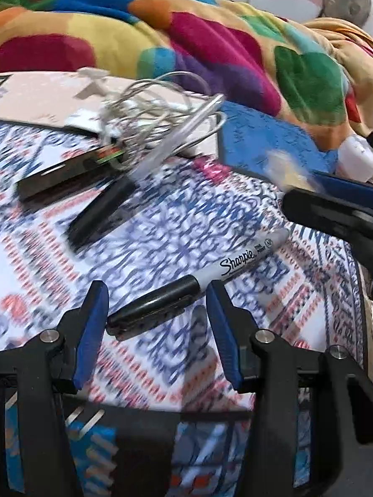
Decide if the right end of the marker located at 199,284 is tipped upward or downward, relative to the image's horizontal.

up

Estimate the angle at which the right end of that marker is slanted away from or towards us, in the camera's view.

30 degrees away

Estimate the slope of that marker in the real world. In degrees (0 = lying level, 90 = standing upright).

1 degree

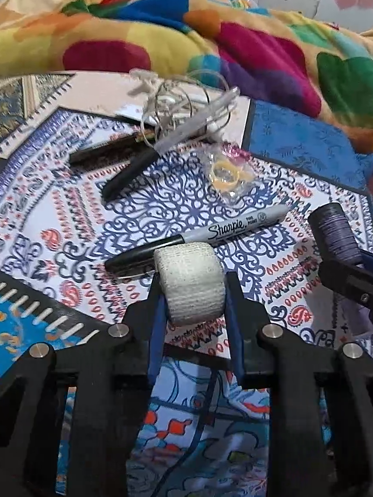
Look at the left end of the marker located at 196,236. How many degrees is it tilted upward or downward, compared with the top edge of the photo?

17 degrees down

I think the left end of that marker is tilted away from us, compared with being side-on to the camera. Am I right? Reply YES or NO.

NO

